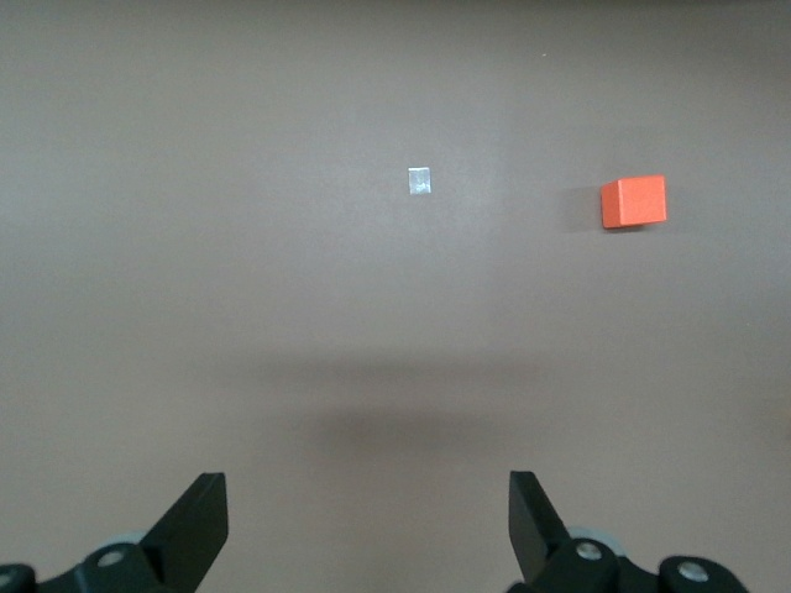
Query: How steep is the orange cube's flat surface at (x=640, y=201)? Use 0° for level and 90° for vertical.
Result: 1°
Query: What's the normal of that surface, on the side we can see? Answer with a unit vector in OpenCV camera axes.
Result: x=-0.04, y=0.08, z=-1.00
